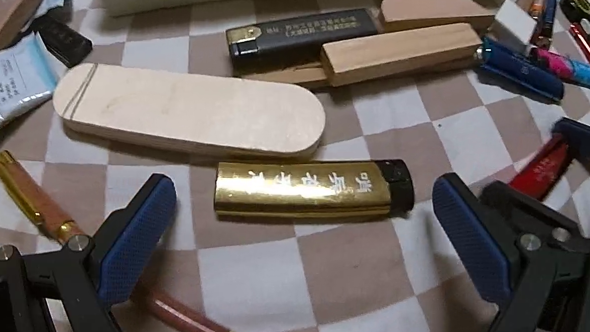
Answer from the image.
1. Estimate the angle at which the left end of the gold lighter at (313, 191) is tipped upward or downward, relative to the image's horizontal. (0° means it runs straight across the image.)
Down by 3°
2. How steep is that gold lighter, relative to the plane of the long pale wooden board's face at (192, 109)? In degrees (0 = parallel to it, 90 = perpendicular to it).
1°
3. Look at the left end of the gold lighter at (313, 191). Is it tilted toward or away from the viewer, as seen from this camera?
Toward
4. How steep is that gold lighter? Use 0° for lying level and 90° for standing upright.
1°
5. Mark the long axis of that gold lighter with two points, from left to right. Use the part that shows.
(214, 192) and (413, 182)
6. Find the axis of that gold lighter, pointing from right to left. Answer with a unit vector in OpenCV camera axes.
x=-1.00, y=0.03, z=-0.08
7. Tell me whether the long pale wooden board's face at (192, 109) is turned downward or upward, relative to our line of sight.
Up
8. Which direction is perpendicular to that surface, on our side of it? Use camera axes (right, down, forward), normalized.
x=0.08, y=-0.33, z=-0.94
